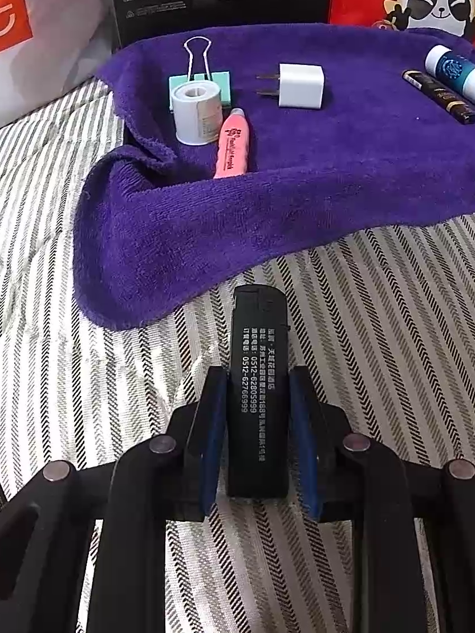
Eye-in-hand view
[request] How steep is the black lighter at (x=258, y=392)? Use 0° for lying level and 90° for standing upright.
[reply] 2 deg
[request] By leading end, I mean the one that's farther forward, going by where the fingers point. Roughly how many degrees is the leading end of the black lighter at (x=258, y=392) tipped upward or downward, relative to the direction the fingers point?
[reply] Upward by 46 deg
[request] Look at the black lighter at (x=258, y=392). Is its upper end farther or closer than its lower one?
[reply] Farther
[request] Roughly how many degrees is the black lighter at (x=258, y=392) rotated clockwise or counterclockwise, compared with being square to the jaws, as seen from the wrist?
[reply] Clockwise by 2 deg
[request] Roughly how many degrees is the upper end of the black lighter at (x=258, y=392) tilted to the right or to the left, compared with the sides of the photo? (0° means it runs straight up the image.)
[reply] To the right by 2 deg
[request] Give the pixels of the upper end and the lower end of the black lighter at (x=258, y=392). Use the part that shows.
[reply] (x=261, y=284) and (x=255, y=499)
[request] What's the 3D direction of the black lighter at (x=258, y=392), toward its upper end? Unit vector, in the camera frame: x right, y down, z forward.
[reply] x=0.05, y=-0.91, z=0.41
